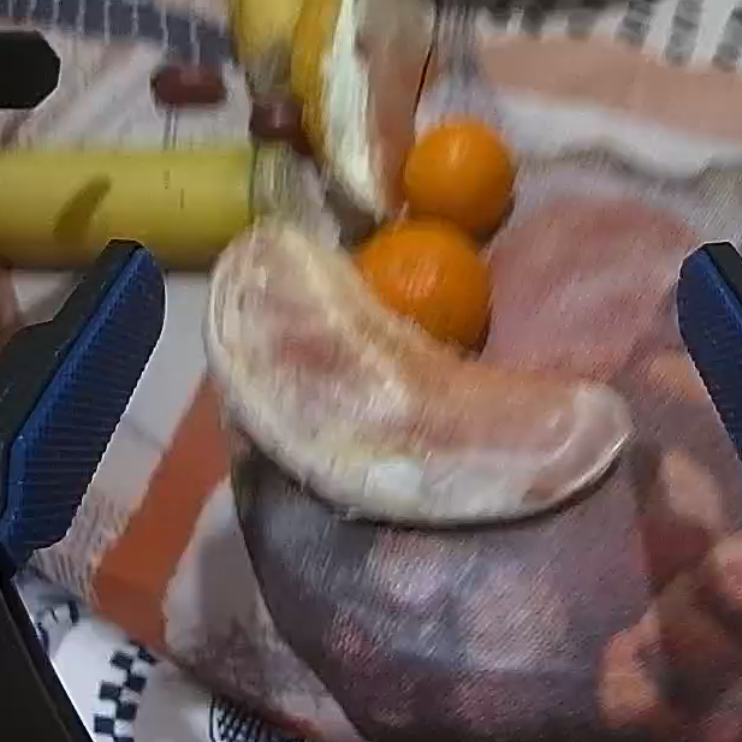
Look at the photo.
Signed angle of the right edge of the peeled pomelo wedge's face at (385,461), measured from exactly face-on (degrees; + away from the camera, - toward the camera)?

-8

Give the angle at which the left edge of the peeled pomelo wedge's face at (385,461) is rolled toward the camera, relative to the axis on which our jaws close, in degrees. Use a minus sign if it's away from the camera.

-6

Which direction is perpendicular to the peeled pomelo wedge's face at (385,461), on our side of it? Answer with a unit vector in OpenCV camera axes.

[-0.15, -0.15, -0.98]

